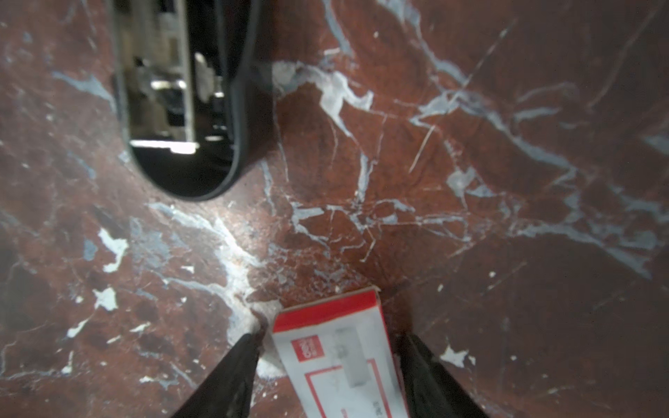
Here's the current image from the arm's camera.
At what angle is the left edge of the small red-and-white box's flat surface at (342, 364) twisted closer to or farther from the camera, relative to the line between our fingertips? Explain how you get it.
Normal (right, down, forward): (0.03, 0.27, -0.96)
Line between the fingertips: (1.00, 0.00, 0.05)
Result: farther by 1 deg
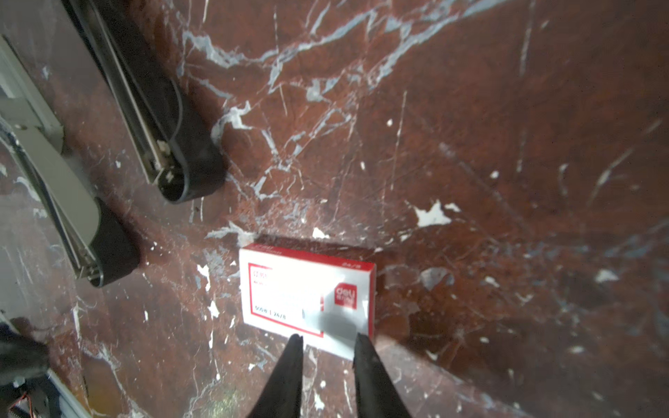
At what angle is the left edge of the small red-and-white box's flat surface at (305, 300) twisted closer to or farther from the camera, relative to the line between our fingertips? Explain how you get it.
Normal (right, down, forward): (-0.41, 0.13, -0.90)
Line between the fingertips: (1.00, 0.00, 0.05)
Result: farther by 27 deg
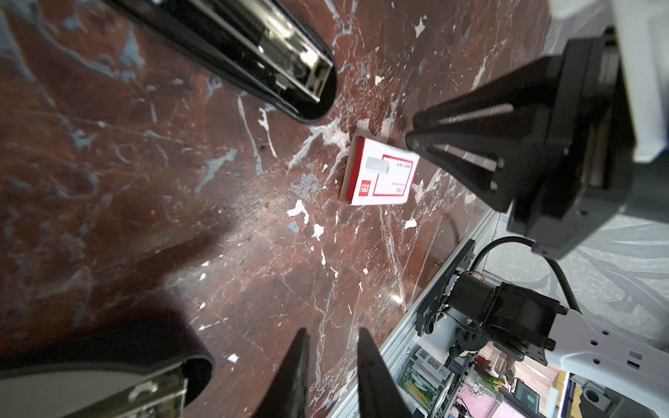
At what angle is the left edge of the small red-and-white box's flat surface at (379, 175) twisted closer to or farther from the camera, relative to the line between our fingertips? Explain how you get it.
Normal (right, down, forward): (0.64, 0.34, -0.69)
Line between the fingertips: (1.00, 0.00, 0.02)
Result: closer by 38 deg
